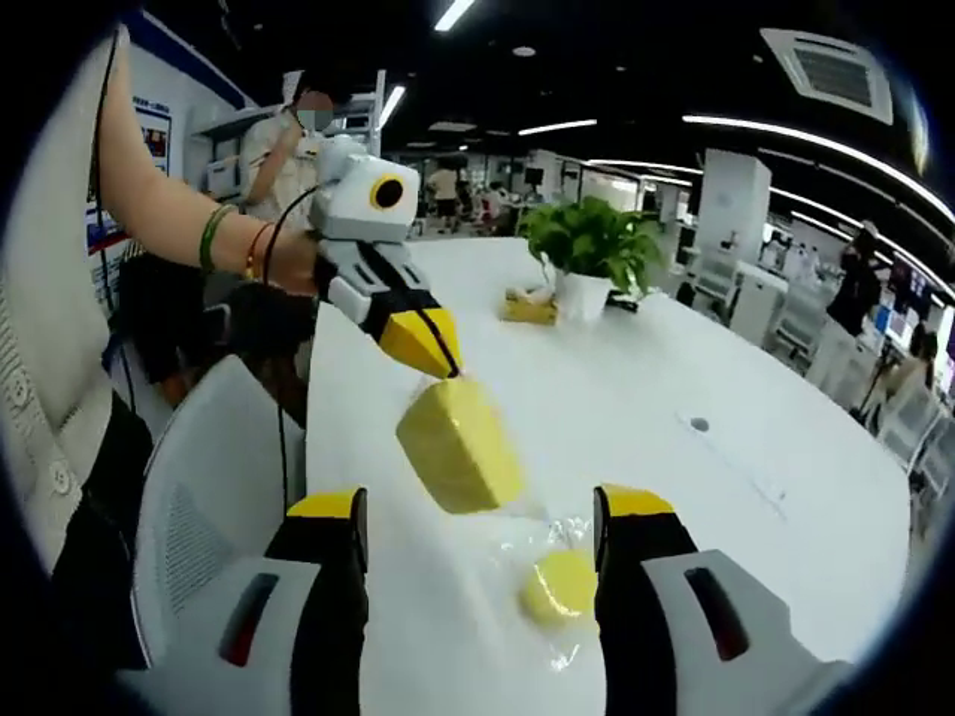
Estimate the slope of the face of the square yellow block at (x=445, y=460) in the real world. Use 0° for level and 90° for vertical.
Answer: 72°
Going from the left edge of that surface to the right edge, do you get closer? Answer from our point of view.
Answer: yes
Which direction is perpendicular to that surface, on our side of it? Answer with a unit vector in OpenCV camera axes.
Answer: (-0.56, 0.12, -0.82)
